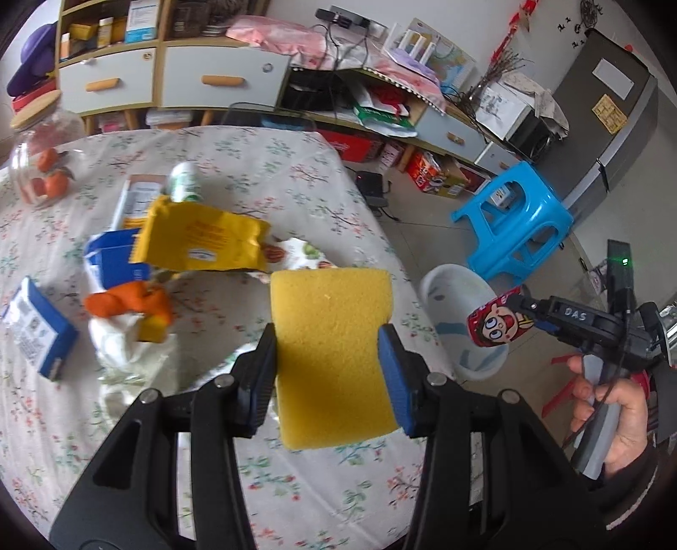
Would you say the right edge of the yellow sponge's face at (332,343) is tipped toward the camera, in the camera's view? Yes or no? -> no
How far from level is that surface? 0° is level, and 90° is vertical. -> 19°
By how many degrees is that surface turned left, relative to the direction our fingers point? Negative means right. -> -12
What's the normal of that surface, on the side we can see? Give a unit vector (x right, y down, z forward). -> x=0.23, y=-0.25, z=-0.94
